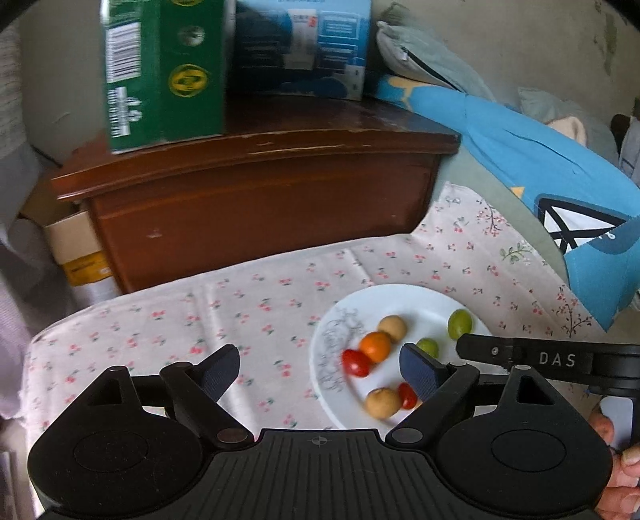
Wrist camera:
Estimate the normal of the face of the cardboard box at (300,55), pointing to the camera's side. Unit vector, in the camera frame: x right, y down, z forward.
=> [-0.06, 0.63, -0.77]
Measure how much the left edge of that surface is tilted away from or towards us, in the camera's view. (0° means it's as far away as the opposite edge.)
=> Away by 7 degrees
